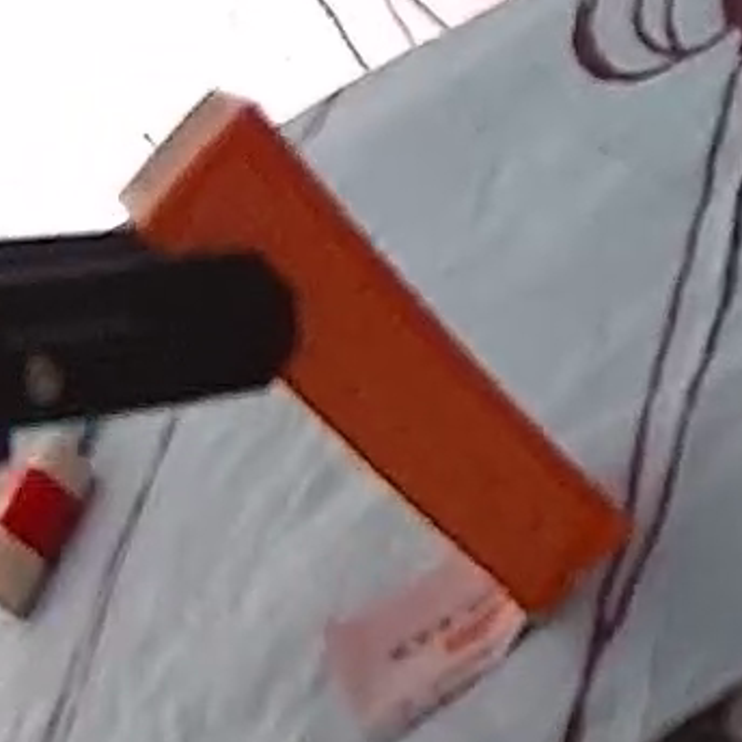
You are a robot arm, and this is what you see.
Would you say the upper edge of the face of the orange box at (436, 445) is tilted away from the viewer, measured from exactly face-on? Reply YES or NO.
NO
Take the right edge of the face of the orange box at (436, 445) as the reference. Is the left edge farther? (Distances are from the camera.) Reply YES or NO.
NO
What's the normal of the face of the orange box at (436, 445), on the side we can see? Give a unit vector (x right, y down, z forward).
(0.13, 0.42, -0.90)
